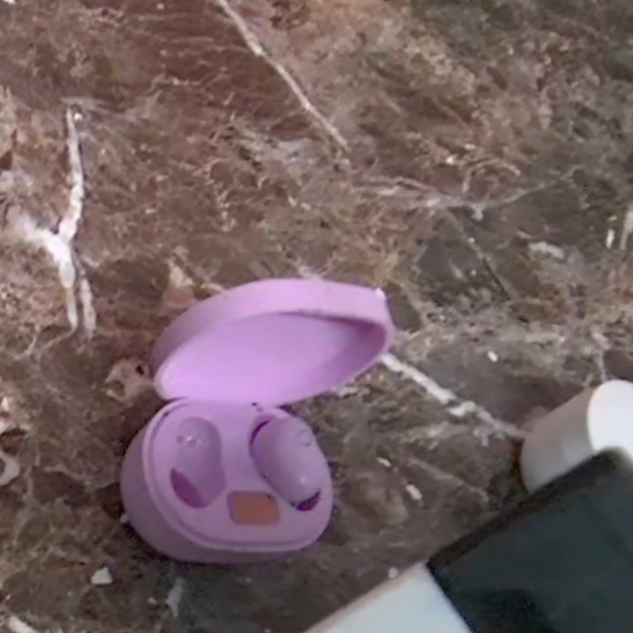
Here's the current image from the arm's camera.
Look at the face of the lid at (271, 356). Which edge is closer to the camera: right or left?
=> the left edge
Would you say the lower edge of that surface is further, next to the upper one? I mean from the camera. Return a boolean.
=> true
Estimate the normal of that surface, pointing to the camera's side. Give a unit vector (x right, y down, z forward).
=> x=0.30, y=0.82, z=-0.48
